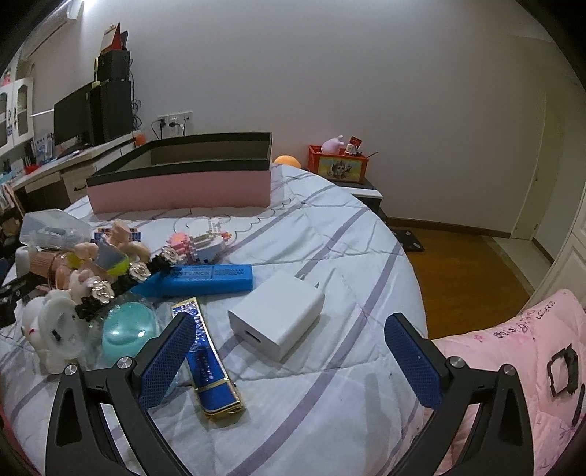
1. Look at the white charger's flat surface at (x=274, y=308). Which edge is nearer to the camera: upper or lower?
the lower edge
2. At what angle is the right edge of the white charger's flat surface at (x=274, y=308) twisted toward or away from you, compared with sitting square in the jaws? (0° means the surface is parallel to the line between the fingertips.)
3 deg away from me
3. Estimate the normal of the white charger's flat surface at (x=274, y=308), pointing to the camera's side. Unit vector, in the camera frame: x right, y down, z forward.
[0.06, -0.84, -0.54]
